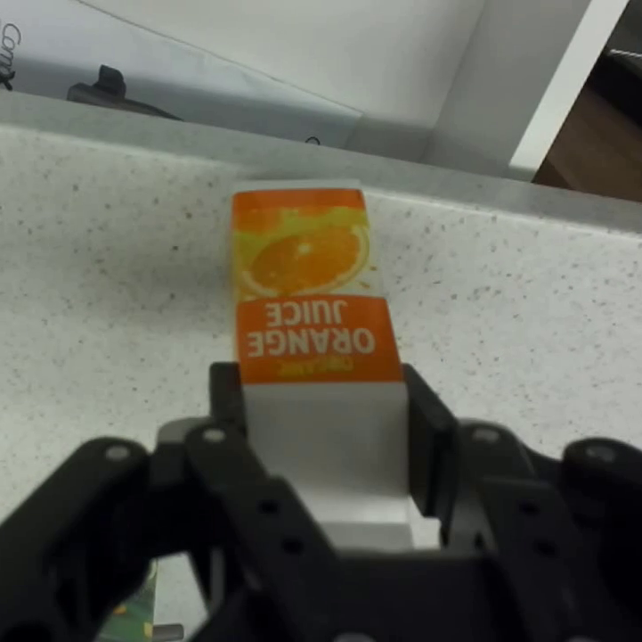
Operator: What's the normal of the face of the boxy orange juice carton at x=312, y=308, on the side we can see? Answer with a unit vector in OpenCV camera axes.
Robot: (0.07, -0.48, -0.88)
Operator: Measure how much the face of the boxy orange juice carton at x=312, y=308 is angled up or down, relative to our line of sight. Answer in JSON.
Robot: {"direction": "up", "degrees": 30}
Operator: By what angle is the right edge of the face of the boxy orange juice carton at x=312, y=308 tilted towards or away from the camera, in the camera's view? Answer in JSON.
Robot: {"direction": "away", "degrees": 4}
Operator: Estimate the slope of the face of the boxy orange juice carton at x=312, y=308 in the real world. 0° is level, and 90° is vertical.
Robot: 66 deg
